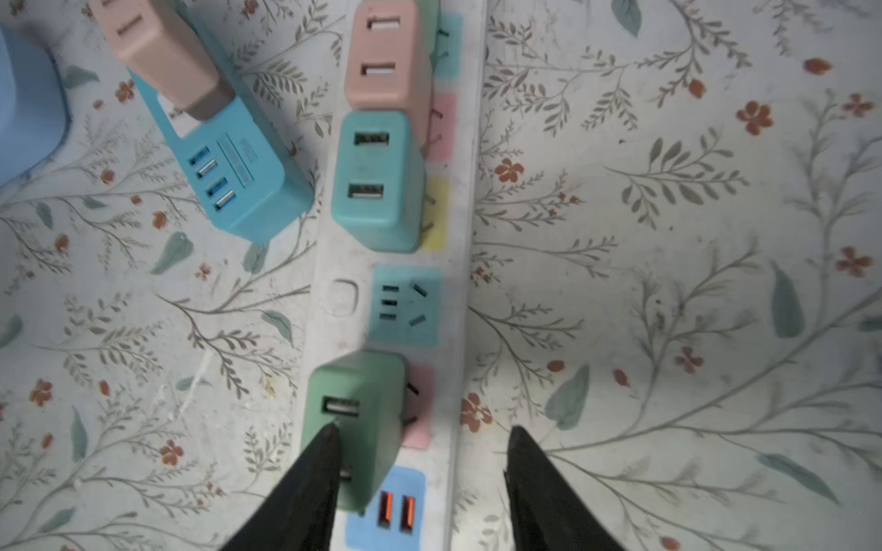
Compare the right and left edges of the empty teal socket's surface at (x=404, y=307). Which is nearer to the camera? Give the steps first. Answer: Normal (right, down, forward): x=-0.09, y=-0.11, z=-0.99
Result: right
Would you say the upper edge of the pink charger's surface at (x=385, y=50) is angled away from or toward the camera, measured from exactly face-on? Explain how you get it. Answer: Normal (right, down, forward): x=-0.08, y=-0.14, z=-0.99
Result: away
